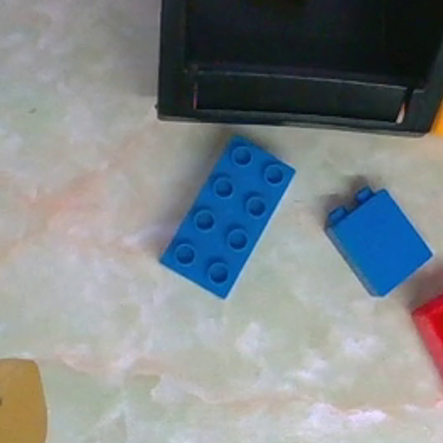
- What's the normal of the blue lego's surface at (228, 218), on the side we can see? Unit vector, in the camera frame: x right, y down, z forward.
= [0.10, -0.08, -0.99]
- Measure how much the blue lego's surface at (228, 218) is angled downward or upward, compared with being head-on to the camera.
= 5° up
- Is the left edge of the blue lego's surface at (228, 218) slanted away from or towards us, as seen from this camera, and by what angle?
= 6° towards
